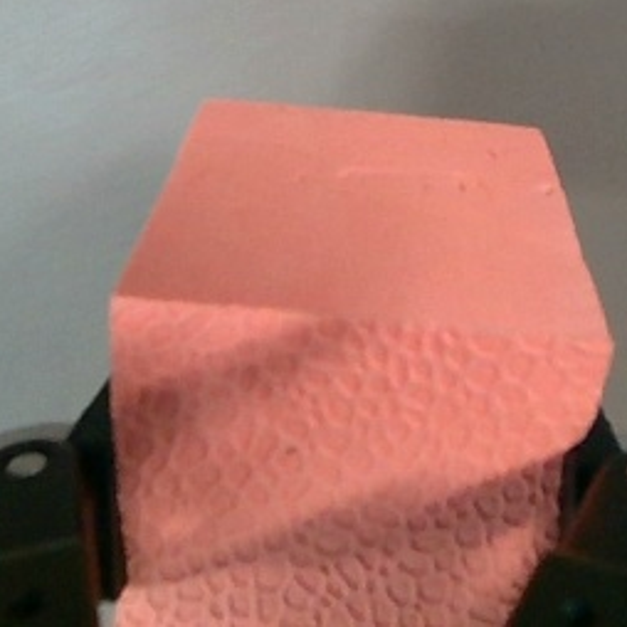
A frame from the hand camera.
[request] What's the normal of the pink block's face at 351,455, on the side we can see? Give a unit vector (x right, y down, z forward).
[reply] [-0.05, 0.52, -0.85]
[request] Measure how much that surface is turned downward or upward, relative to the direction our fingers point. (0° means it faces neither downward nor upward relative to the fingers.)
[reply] downward by 11 degrees
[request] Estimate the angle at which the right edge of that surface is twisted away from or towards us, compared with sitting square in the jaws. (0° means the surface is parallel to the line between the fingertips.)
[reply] away from us by 2 degrees
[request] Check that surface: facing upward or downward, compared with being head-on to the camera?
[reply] downward
